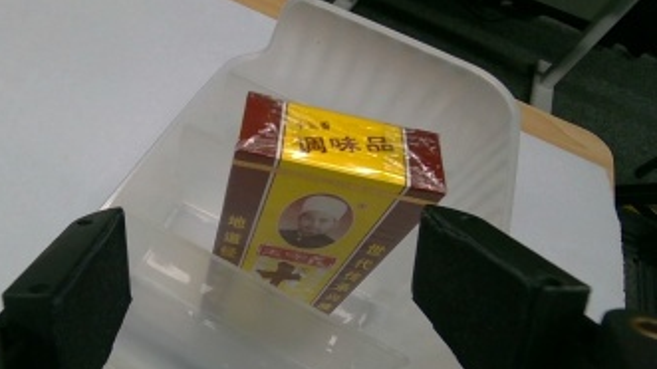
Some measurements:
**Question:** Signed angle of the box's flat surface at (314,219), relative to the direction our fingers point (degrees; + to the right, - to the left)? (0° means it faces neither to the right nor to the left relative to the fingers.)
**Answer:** -10

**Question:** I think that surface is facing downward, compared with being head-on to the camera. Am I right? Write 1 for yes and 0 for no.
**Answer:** 1

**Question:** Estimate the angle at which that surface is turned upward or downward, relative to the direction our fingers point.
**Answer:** 37 deg down.

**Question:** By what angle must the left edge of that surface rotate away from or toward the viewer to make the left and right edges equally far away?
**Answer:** Turn it 4 deg toward the viewer.

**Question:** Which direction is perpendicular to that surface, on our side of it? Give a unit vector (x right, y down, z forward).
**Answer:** (-0.01, 0.78, -0.62)

